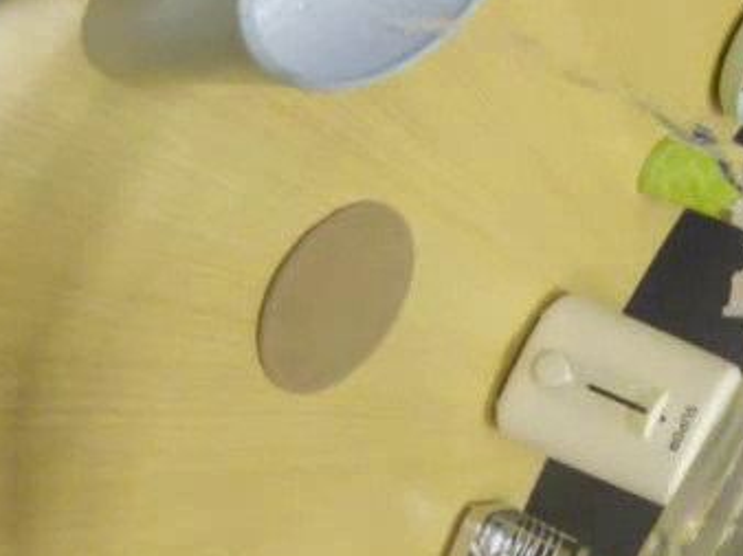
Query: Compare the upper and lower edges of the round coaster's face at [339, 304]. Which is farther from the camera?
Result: Lower.
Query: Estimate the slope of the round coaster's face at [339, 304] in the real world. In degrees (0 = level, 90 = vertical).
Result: 1°.
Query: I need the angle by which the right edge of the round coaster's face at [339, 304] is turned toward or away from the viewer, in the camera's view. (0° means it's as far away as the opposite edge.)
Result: 50° away.
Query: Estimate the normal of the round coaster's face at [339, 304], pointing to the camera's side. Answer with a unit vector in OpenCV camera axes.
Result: (0.75, 0.32, -0.58)
